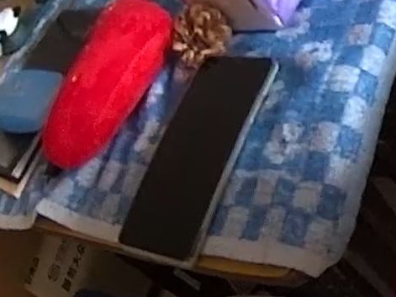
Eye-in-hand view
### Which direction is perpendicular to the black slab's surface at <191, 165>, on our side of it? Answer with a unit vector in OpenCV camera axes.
[-0.50, -0.55, -0.67]

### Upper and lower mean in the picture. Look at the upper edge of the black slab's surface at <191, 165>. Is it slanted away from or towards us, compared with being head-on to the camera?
away

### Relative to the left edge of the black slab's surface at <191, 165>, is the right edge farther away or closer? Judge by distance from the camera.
closer

